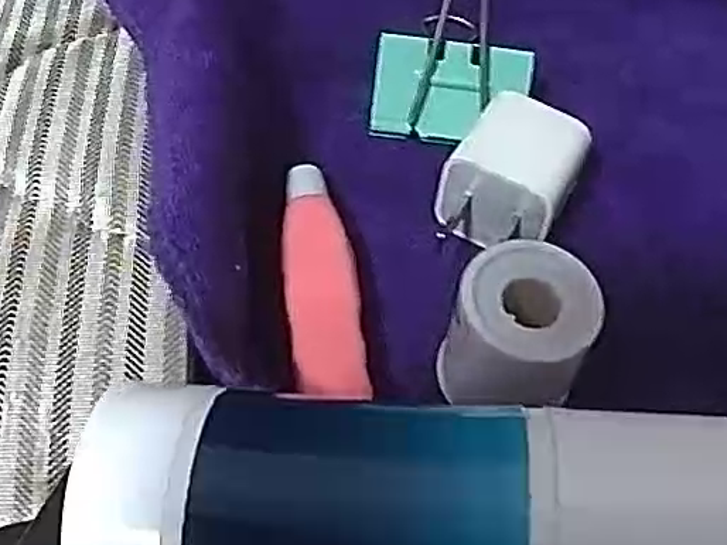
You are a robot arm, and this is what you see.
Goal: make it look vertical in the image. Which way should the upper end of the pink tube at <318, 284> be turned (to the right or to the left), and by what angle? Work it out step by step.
Ends: upper <304, 164>; lower <334, 404>
Result: Turn it right by 7 deg.
